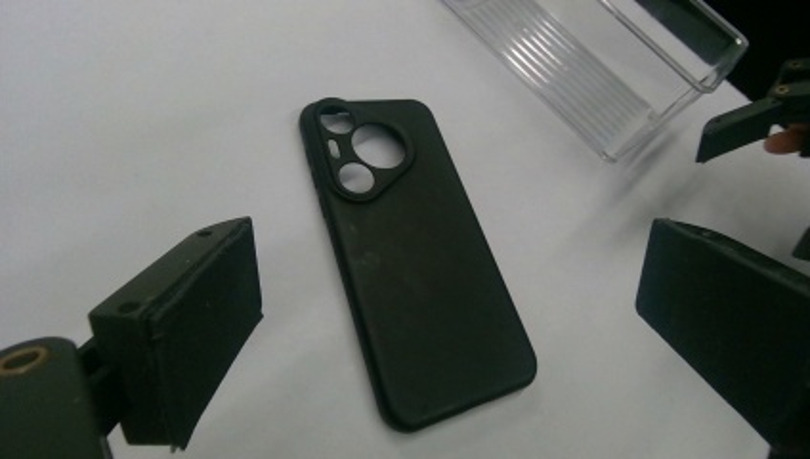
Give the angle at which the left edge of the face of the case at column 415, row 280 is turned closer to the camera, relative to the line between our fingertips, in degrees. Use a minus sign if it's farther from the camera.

18

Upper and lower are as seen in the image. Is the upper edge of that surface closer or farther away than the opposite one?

farther away

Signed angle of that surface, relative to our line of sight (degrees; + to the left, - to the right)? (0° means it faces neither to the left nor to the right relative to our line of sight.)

-21

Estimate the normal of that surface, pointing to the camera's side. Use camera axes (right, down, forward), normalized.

(0.31, -0.43, -0.85)

